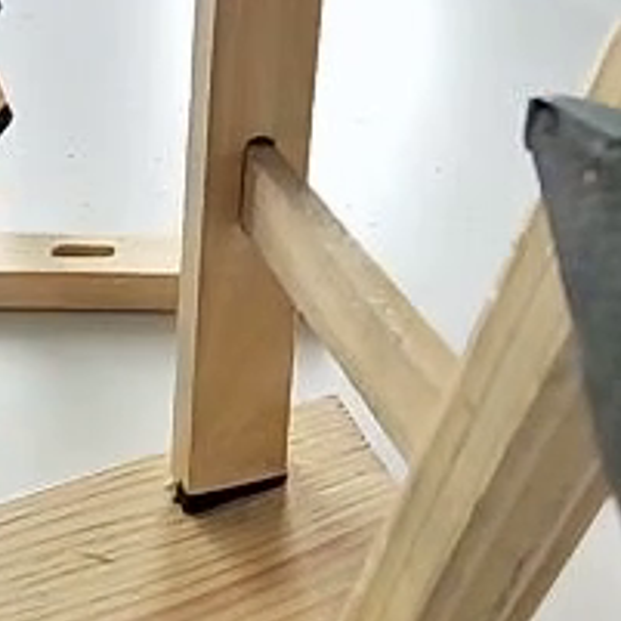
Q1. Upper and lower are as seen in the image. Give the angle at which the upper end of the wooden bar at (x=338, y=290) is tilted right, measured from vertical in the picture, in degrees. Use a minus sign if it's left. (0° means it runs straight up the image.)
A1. -37

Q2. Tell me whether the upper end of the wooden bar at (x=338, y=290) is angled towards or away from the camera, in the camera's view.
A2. away

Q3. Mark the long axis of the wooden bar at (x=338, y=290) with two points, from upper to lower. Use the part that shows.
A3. (x=238, y=159) and (x=445, y=433)

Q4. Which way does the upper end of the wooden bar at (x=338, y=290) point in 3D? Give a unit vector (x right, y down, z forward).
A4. (-0.43, -0.60, 0.68)

